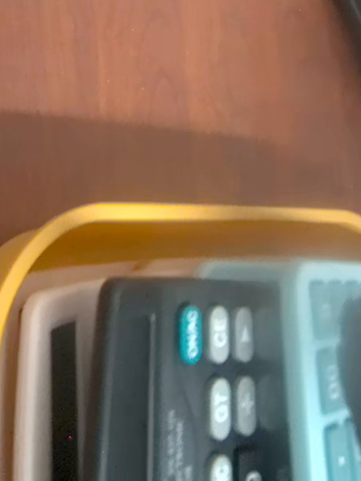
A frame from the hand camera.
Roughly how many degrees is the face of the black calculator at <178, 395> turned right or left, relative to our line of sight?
38 degrees right.
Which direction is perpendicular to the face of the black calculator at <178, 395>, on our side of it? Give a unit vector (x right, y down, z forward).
[0.62, -0.05, -0.78]
